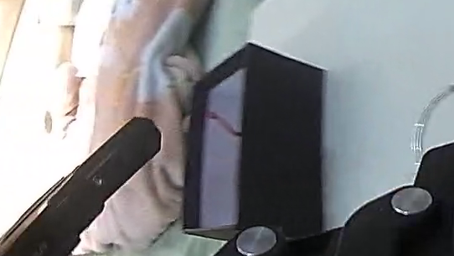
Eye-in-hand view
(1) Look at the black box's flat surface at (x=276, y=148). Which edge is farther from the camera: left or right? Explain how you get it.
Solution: Normal (right, down, forward): (0.41, -0.20, -0.89)
Result: right
